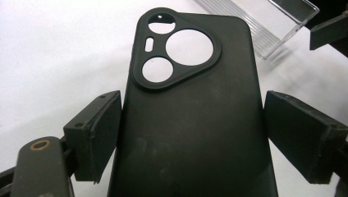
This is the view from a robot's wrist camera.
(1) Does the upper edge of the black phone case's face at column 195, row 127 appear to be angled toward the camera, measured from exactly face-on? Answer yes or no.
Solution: no
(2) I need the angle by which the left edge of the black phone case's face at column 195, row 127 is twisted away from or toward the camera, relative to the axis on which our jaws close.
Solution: toward the camera by 2 degrees
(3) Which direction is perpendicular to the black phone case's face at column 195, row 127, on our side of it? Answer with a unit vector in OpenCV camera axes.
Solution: (0.04, -0.35, -0.94)
